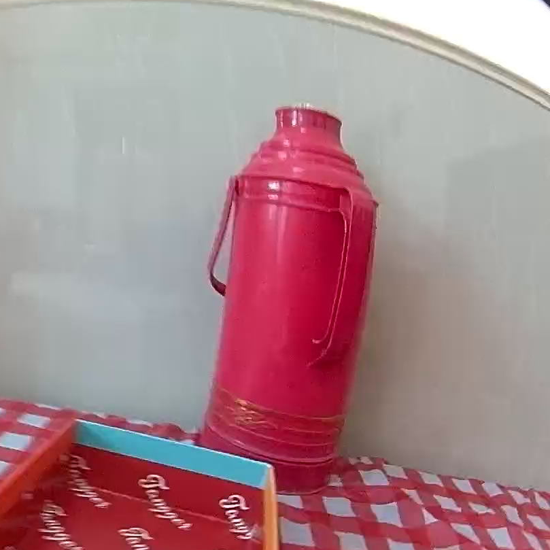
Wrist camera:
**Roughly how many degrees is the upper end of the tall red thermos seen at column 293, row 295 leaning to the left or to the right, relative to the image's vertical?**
5 degrees right.

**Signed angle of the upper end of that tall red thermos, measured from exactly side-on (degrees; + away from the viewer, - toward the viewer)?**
-5

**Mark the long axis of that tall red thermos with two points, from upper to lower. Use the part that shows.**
column 297, row 105 and column 262, row 484

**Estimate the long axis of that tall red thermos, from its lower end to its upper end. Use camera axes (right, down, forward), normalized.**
(0.11, -0.99, -0.04)

